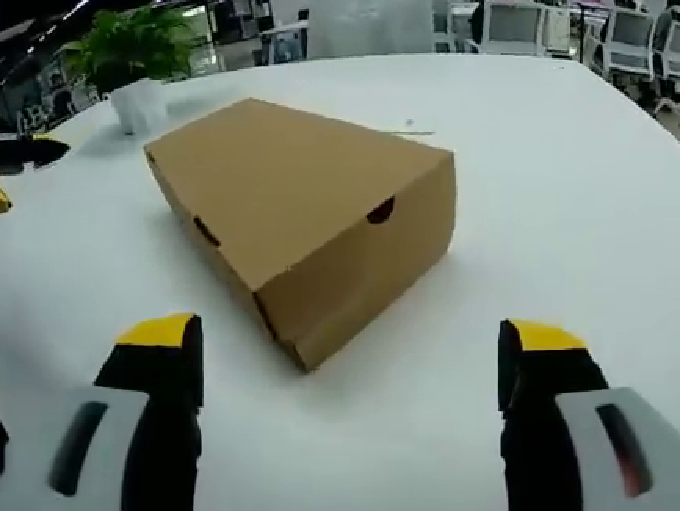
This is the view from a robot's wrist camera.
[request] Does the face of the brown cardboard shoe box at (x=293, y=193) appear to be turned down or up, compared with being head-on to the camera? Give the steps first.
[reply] Normal (right, down, forward): [-0.15, -0.71, -0.69]
Result: Up
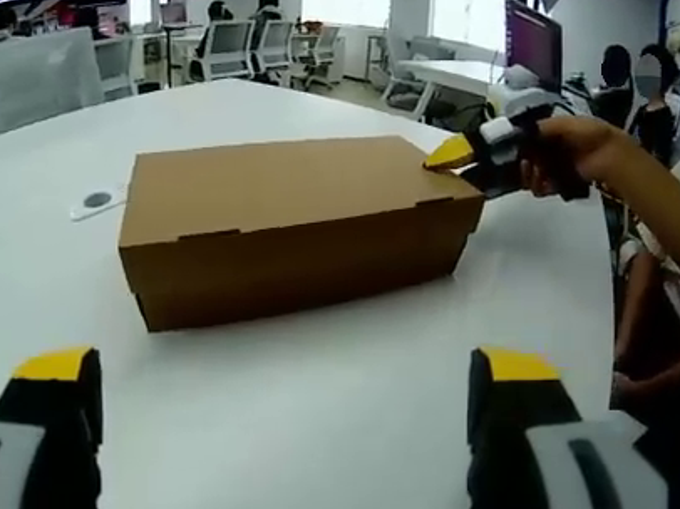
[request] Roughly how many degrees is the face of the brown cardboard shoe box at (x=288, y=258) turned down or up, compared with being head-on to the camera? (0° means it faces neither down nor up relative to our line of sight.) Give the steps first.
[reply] Normal (right, down, forward): [0.40, 0.62, -0.67]
Result: 42 degrees down
